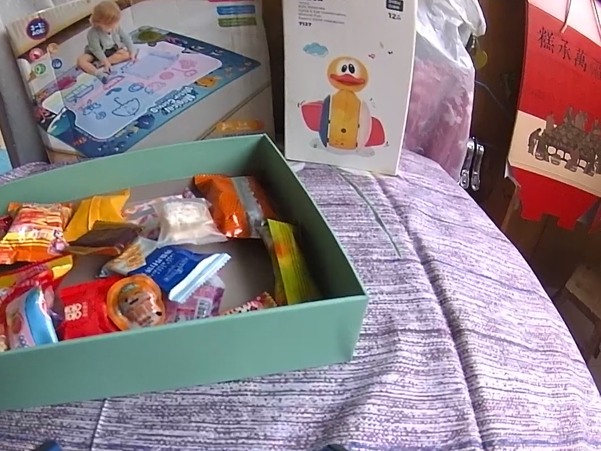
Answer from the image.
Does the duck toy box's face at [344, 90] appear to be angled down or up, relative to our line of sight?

Down.

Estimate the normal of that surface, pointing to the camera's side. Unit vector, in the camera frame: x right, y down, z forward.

(-0.07, 0.55, -0.83)

